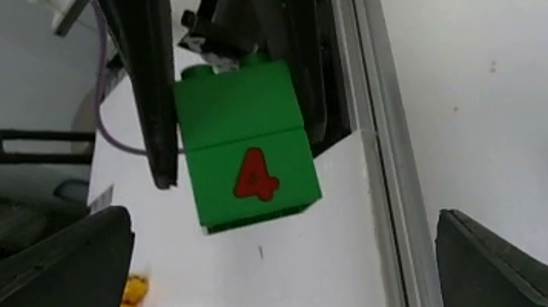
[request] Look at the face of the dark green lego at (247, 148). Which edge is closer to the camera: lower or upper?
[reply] Lower.
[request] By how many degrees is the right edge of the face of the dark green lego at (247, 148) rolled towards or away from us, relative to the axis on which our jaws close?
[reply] Away by 7 degrees.
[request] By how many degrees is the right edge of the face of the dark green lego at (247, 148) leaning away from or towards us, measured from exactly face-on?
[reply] Away by 1 degree.
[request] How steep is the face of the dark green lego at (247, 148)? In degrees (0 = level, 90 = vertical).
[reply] 56 degrees.
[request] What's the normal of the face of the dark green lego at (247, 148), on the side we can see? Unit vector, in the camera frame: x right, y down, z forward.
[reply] [0.06, -0.23, -0.97]
